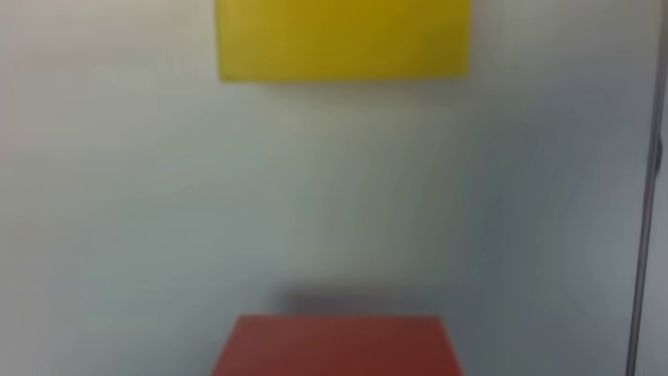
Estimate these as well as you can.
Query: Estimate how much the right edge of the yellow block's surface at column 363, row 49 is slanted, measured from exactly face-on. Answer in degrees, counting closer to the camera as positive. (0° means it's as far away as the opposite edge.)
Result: -8
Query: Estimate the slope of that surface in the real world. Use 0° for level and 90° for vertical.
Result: 1°
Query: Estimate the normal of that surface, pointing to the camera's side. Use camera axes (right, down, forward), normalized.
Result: (0.09, 0.15, -0.98)
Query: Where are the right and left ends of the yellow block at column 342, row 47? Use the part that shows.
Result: column 468, row 48 and column 219, row 45
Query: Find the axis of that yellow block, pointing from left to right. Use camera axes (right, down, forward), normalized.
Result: (1.00, 0.01, 0.08)
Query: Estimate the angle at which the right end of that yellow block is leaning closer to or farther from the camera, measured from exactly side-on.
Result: Farther by 5°
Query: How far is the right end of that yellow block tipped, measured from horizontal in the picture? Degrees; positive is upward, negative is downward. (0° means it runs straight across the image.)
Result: -1
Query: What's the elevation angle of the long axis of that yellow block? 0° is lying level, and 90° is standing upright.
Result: 1°
